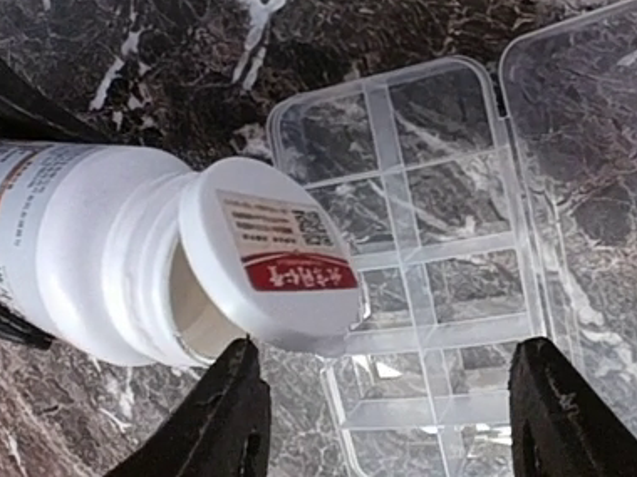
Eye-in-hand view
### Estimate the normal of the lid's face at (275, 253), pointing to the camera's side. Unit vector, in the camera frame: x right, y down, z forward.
x=0.62, y=-0.47, z=-0.62

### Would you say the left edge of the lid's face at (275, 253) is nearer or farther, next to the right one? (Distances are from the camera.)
Nearer

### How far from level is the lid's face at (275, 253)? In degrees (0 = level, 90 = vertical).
79 degrees

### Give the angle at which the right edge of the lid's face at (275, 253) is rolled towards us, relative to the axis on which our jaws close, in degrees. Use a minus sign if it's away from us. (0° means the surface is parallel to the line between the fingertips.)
-44

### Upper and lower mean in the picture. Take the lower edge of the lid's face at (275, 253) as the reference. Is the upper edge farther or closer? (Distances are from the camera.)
Farther

